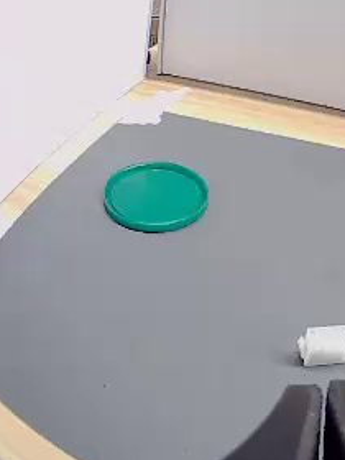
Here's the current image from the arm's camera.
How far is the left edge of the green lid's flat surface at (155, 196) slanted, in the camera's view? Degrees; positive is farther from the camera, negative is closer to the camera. 2
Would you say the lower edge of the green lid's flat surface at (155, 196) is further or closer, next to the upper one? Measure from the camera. Closer
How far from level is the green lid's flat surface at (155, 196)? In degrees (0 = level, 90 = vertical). 1°
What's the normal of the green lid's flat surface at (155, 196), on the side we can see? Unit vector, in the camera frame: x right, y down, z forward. [-0.01, -0.77, -0.64]
